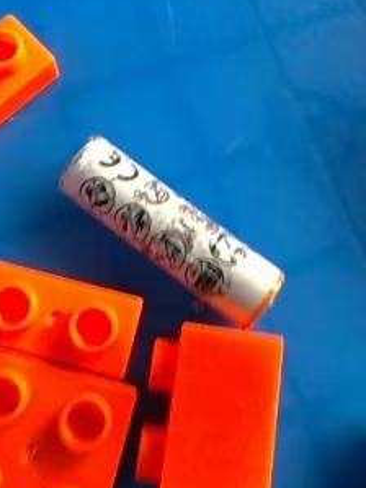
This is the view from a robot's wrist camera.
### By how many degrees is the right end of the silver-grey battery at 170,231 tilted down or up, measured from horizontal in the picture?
39° down

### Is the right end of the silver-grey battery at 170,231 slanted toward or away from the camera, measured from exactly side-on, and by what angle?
6° toward

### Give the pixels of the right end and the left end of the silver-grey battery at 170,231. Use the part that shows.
268,309 and 75,155

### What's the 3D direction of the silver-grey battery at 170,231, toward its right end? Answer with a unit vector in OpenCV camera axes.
[0.78, 0.62, -0.08]

